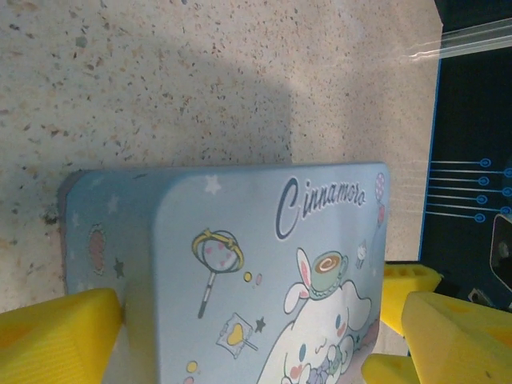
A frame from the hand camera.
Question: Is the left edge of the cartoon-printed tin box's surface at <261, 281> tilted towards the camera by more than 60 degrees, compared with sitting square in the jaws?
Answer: no

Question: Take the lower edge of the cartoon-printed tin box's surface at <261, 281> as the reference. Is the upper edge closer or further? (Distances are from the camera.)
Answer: closer

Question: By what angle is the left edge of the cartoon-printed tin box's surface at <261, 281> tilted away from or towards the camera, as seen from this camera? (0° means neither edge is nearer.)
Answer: towards the camera by 51 degrees

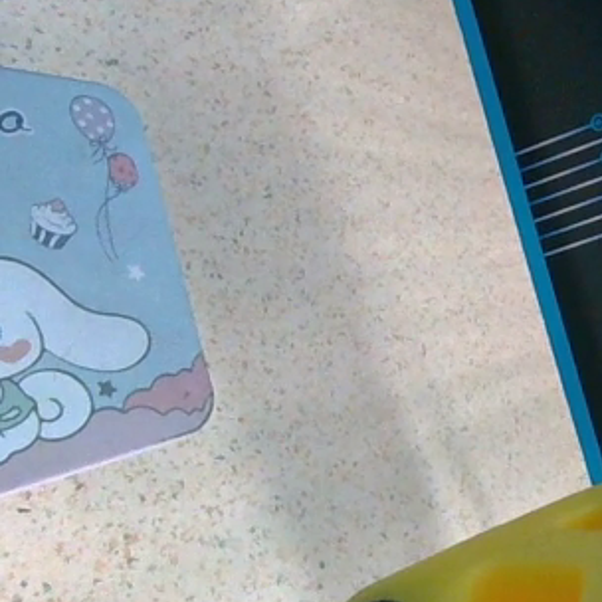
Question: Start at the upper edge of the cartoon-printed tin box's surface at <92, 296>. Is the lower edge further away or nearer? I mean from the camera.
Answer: nearer

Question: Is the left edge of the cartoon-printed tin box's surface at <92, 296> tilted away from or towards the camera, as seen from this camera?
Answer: towards the camera

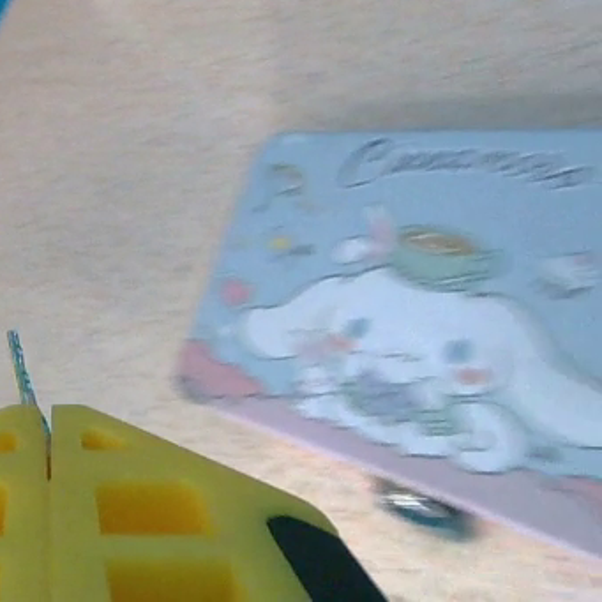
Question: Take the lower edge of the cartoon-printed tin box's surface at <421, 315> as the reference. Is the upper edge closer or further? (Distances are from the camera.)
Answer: further

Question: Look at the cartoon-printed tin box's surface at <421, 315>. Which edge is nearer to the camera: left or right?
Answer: the right edge

